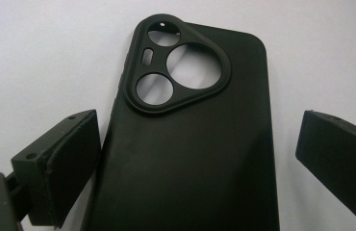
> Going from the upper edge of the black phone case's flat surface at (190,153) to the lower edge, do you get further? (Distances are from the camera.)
No.
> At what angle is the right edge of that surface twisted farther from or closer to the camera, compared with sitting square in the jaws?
Farther by 5°.
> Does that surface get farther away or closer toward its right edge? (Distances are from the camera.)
Farther away.
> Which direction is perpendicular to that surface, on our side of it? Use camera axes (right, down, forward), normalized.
x=0.10, y=-0.39, z=-0.92
